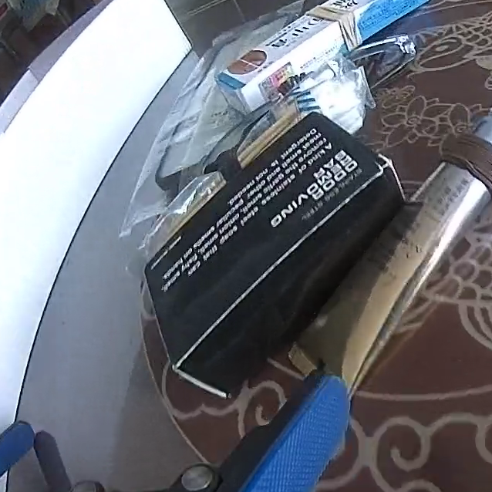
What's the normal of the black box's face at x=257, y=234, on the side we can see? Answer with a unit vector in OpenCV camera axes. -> [-0.58, -0.53, -0.62]
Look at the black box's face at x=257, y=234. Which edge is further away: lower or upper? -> upper
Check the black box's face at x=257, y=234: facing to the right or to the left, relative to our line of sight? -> left
